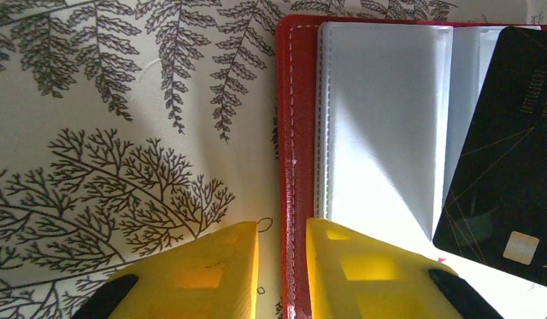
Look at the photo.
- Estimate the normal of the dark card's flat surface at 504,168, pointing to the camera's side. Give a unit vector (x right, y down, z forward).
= (-0.47, 0.21, -0.86)
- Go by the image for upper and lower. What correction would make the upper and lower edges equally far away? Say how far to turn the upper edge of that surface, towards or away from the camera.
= turn it away from the camera by 13°
